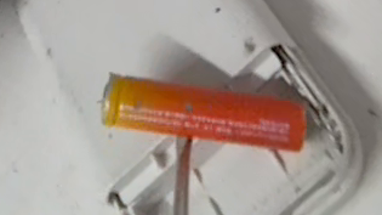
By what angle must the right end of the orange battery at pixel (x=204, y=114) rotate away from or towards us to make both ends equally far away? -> turn it 8° away from us
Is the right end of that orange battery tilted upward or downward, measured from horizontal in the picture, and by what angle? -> 9° downward
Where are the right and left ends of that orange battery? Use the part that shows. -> (x=306, y=130) and (x=103, y=99)
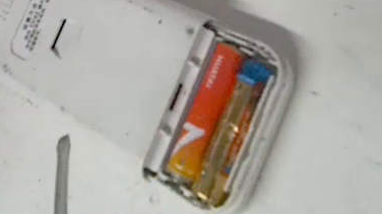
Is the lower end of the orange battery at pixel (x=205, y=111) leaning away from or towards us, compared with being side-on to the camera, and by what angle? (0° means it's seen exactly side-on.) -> 3° away from us
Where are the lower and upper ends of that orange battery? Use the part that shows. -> (x=178, y=179) and (x=231, y=45)
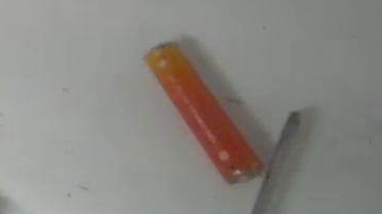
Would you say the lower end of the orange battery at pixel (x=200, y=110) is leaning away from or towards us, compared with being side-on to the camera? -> towards us
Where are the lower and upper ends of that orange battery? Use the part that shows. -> (x=247, y=179) and (x=157, y=46)
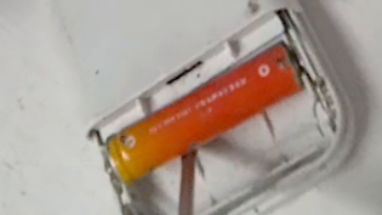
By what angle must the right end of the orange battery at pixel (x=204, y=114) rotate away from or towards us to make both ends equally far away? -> turn it 12° away from us
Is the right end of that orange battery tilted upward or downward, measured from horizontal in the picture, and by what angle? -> 29° upward
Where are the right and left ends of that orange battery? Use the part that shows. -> (x=294, y=65) and (x=112, y=164)
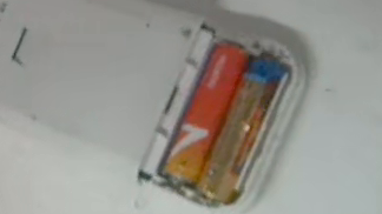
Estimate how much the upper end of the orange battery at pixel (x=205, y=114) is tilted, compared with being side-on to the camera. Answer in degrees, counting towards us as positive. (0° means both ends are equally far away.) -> -6
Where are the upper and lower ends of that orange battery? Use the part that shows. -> (x=233, y=44) and (x=178, y=183)
